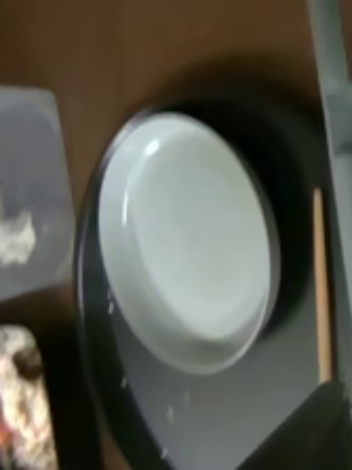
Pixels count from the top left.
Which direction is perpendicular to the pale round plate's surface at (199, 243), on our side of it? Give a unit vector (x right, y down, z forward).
[-0.78, 0.18, -0.60]
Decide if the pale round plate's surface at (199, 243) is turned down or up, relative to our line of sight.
Down
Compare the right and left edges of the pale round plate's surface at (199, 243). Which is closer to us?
The right edge
